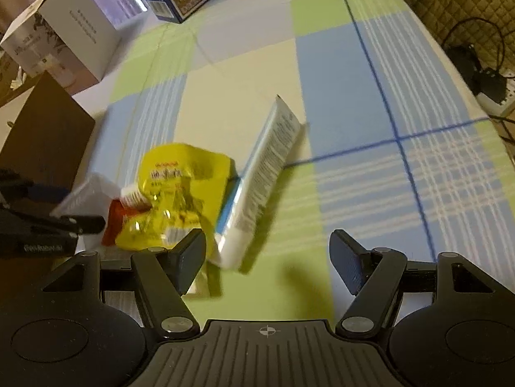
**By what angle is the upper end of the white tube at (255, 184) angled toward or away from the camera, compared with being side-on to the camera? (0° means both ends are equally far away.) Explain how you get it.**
Ends: upper (291, 102); lower (219, 266)
Axis, lower to upper (right, down, forward): x=0.39, y=-0.89, z=0.24
Result: Away by 16°

